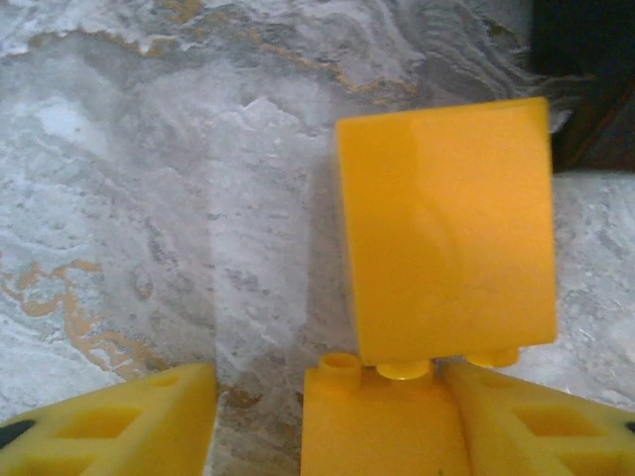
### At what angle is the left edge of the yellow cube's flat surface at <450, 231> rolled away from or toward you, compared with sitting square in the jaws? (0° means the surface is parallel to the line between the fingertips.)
0°

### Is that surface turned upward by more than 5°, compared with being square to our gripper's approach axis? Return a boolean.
true

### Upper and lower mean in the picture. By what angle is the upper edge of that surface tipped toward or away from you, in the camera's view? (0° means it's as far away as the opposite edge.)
toward by 7°

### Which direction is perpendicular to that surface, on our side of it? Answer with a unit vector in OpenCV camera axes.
(-0.03, 0.13, -0.99)

